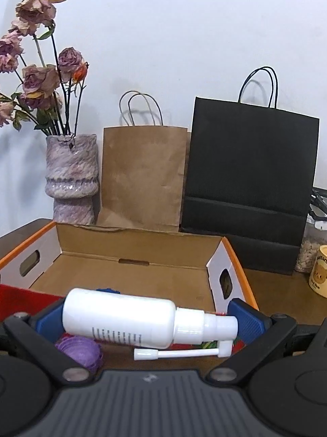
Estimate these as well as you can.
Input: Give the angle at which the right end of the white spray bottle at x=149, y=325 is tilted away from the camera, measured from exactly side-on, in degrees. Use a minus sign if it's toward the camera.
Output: 7
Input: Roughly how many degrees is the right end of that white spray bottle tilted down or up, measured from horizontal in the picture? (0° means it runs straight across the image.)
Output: 12° down
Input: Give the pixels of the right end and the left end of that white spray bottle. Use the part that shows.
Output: x=236, y=339 and x=63, y=303
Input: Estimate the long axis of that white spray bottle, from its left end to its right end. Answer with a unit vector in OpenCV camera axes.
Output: (0.97, 0.24, 0.06)
